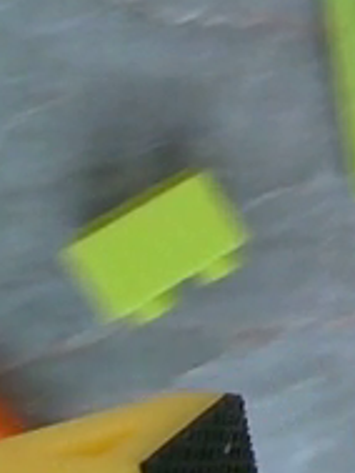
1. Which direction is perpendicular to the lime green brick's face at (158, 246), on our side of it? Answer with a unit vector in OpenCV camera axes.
[0.01, 0.10, -0.99]
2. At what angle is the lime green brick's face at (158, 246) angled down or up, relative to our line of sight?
6° down
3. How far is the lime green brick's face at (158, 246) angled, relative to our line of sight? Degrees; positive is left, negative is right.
0
